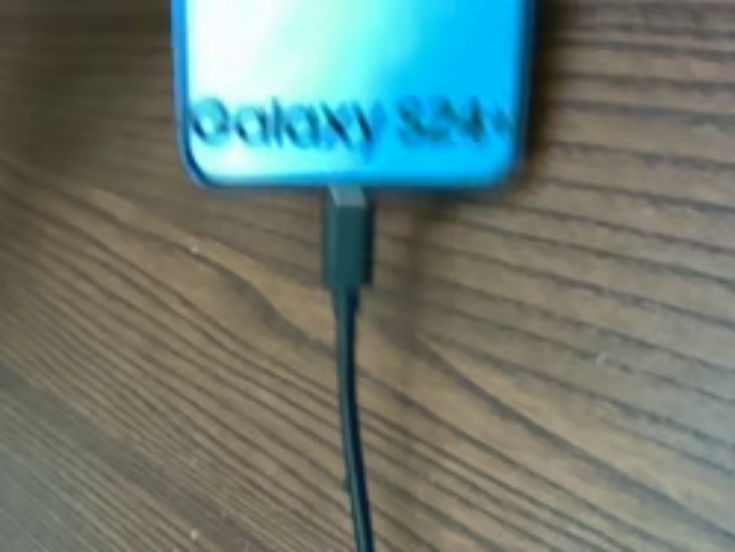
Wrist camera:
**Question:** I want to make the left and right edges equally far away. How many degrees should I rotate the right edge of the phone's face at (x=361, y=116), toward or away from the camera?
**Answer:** Turn it toward the camera by 3 deg

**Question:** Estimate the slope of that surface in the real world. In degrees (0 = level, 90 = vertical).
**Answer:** 41 deg

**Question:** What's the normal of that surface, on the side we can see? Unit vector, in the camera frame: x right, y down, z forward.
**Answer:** [0.06, 0.12, -0.99]

